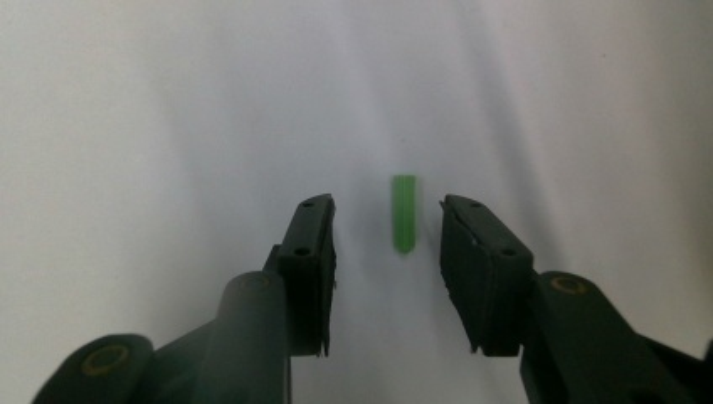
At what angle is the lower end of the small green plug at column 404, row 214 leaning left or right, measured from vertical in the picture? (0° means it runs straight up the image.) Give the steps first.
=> Ends: lower column 405, row 253; upper column 403, row 175
Result: 1° right
